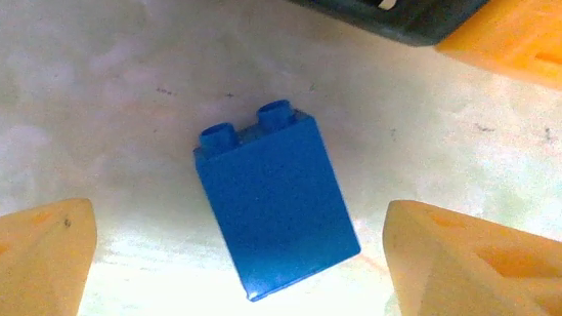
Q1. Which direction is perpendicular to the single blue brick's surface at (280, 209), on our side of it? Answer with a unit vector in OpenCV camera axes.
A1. [0.23, 0.26, -0.94]

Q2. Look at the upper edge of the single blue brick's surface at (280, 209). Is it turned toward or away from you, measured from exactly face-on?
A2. Toward me

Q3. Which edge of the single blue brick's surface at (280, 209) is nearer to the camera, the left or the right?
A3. The left edge

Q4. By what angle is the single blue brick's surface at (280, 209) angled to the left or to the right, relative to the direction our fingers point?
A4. 9 degrees to the right

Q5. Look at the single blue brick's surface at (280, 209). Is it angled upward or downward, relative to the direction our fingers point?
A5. Upward

